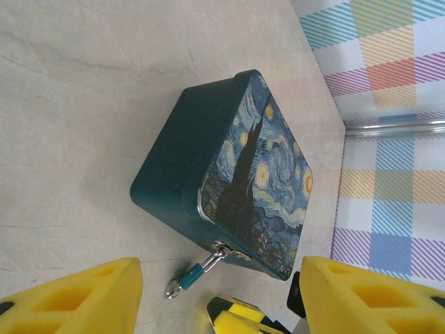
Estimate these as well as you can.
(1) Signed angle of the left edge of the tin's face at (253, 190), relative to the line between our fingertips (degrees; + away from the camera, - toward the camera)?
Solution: -52
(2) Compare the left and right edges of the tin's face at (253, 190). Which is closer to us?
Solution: Left.
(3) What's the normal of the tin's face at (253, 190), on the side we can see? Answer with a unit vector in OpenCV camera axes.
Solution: x=0.80, y=0.02, z=-0.60
